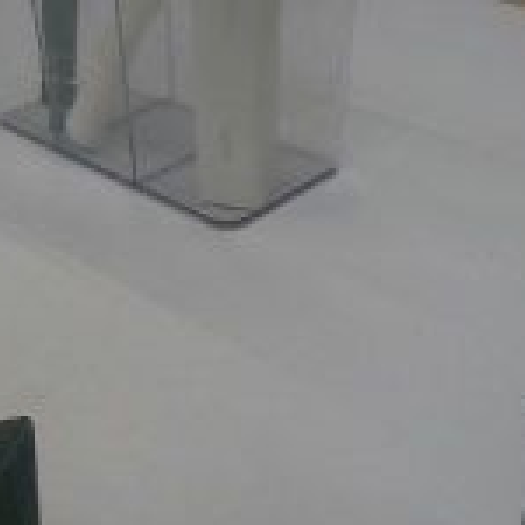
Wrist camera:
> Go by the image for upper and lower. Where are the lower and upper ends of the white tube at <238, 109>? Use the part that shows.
<237, 208> and <239, 0>
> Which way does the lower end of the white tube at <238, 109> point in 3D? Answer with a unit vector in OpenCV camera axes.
(-0.03, 0.82, 0.58)
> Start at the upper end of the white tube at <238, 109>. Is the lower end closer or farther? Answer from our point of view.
Farther.
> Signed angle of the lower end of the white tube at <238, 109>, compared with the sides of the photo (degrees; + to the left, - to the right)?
1
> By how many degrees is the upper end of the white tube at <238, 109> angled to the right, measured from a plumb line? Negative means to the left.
0
